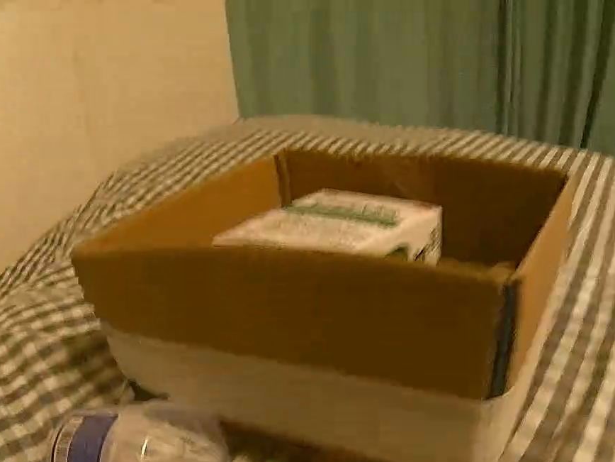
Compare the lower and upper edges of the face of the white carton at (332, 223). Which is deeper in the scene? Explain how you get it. Normal (right, down, forward): [-0.15, -0.91, -0.38]
Result: Upper.
